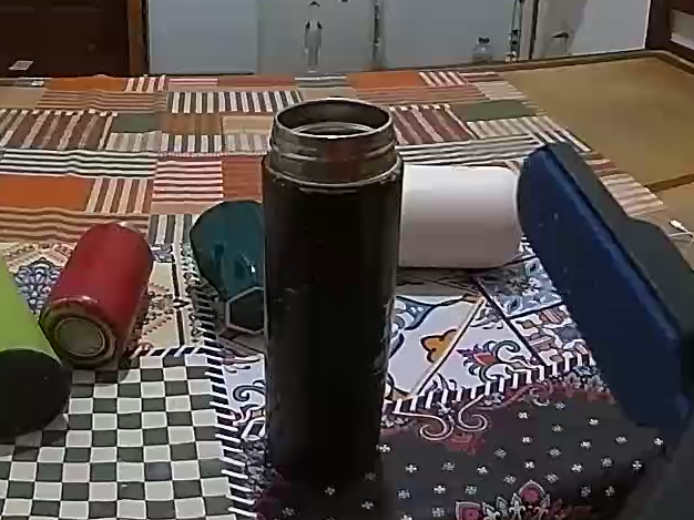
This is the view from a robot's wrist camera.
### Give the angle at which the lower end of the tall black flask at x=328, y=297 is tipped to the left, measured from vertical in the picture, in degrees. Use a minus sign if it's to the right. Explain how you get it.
Ends: lower x=317, y=491; upper x=333, y=99
Result: 2

